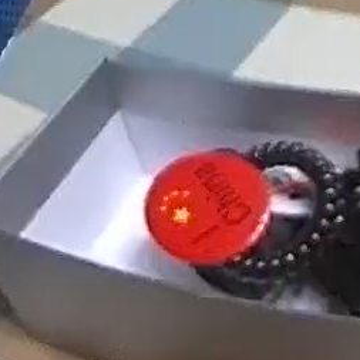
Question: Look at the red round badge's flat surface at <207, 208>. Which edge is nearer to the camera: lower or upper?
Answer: lower

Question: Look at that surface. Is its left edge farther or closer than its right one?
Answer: farther

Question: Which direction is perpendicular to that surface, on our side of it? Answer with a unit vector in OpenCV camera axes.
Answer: (-0.33, -0.41, -0.85)

